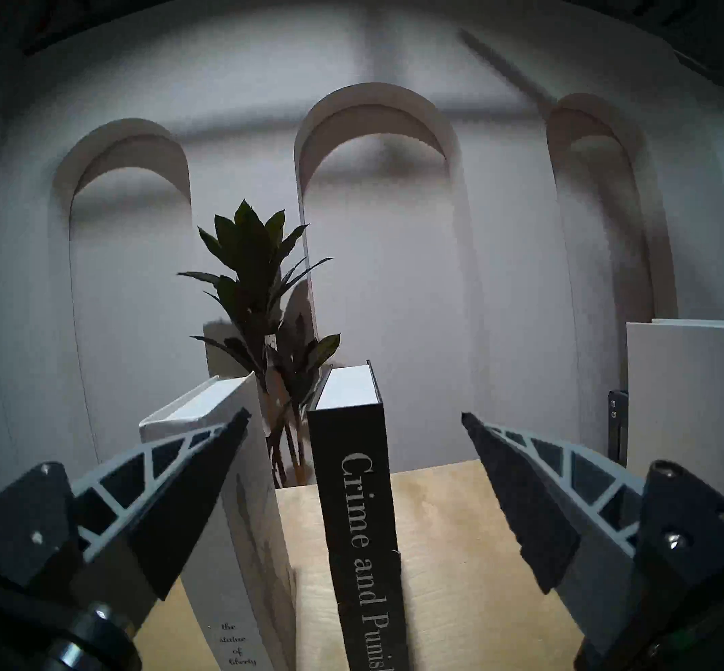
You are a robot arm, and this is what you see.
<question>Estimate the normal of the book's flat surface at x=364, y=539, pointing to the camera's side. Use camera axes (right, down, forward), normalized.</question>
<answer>[0.00, 0.05, -1.00]</answer>
